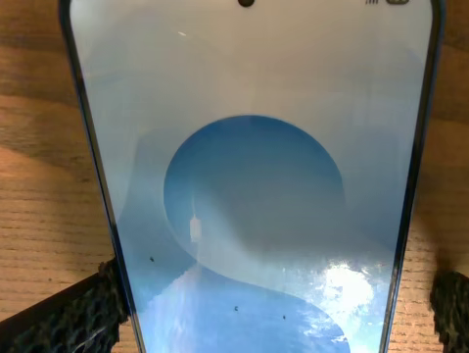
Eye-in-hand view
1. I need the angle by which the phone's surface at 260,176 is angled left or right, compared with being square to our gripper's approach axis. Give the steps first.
Normal (right, down, forward): (-0.15, 0.39, -0.91)
Fingers: (0.14, -0.44, 0.89)
Result: left by 1°
